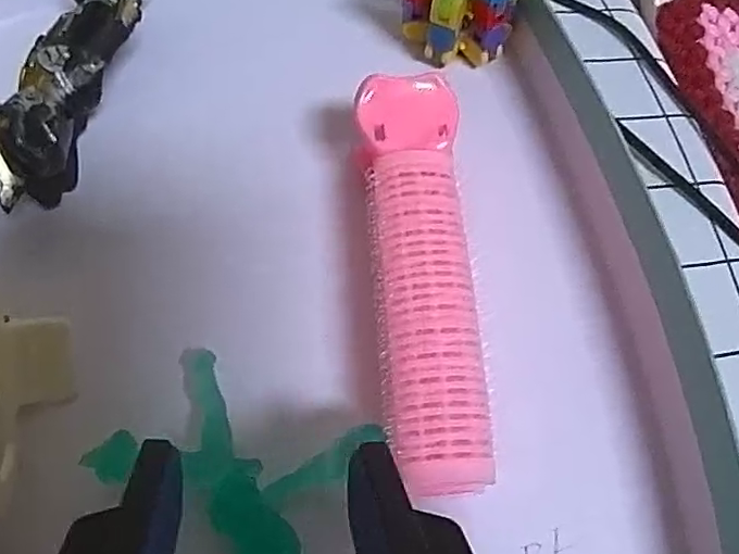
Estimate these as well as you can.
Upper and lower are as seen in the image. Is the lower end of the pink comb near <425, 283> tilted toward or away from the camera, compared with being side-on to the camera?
Toward
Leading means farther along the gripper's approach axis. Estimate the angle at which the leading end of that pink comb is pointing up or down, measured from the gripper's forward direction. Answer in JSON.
{"direction": "up", "degrees": 50}
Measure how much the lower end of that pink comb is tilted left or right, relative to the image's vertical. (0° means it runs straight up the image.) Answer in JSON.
{"direction": "right", "degrees": 6}
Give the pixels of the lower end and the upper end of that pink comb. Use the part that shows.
<442, 495> and <396, 72>
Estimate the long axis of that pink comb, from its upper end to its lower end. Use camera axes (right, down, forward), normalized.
x=0.07, y=0.90, z=-0.43
